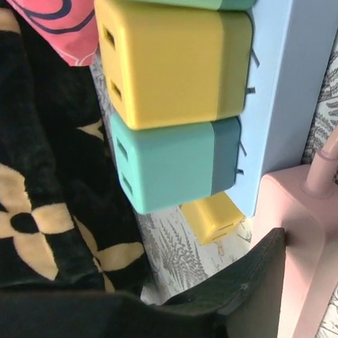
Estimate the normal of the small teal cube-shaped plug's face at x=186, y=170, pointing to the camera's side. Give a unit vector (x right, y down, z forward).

[0.37, 0.54, -0.76]

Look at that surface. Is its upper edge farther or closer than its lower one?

closer

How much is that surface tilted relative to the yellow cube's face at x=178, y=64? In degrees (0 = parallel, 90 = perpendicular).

1 degree

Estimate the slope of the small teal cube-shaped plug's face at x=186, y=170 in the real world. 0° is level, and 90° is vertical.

88 degrees

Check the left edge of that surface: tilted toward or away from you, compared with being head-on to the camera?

toward

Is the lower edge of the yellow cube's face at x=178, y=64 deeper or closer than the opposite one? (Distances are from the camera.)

deeper

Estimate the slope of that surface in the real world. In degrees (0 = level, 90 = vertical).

87 degrees

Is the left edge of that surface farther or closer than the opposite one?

closer

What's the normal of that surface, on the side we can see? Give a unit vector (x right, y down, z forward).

[0.35, 0.55, -0.76]

